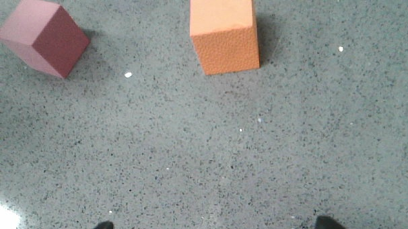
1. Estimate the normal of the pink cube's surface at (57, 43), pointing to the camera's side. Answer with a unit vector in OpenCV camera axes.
[0.86, 0.29, -0.42]
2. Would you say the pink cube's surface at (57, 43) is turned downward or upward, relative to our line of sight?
down
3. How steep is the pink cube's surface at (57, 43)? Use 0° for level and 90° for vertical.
90°
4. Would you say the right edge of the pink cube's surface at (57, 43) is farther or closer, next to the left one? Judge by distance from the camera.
farther
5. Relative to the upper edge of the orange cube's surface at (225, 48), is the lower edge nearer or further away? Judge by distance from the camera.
further away
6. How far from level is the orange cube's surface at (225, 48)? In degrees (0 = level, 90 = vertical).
88°
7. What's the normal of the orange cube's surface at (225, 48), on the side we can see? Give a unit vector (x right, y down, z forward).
[-0.03, 0.84, -0.54]
